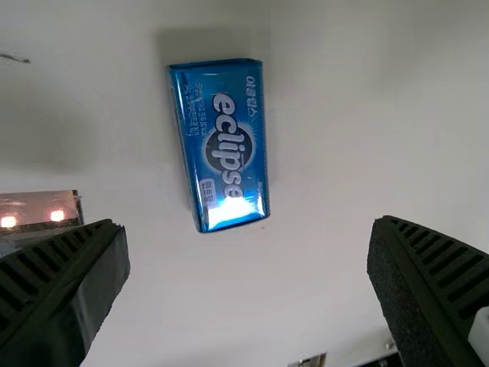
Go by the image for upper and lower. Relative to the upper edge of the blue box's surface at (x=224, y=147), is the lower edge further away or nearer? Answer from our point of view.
Further away.
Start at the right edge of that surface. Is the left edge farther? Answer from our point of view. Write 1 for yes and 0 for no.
0
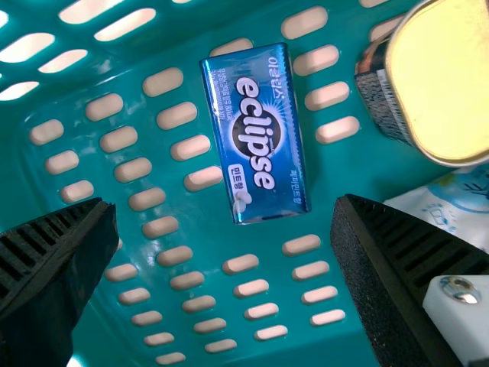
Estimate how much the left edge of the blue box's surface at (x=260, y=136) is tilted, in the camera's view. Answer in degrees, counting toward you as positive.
0
